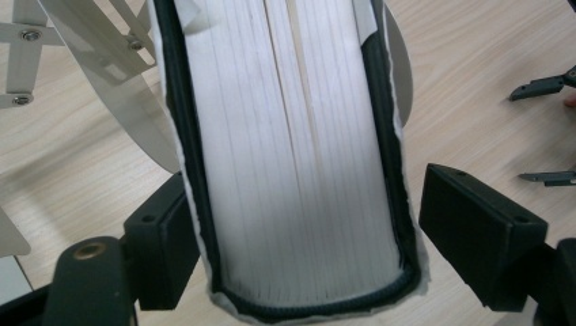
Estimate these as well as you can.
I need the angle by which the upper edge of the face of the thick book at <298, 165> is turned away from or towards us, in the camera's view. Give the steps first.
Normal (right, down, forward): (0.07, -0.04, -1.00)
Result: 2 degrees away
